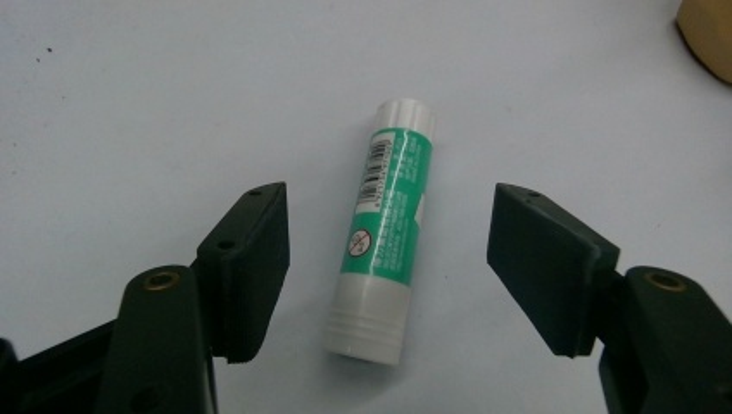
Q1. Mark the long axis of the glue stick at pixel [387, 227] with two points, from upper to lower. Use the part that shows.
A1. [413, 100] and [359, 358]

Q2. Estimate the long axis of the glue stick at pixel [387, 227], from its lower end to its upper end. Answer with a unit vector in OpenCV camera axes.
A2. (0.21, -0.92, 0.33)

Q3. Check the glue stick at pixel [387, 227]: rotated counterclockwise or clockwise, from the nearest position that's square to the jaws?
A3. Clockwise.

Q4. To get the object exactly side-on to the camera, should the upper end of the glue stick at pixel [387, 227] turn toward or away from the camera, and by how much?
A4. Turn it 19 degrees toward the camera.

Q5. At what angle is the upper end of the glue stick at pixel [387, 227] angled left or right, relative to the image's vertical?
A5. 12 degrees right.

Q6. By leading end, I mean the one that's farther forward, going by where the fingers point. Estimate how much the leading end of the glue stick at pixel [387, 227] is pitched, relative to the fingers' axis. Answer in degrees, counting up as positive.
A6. 53

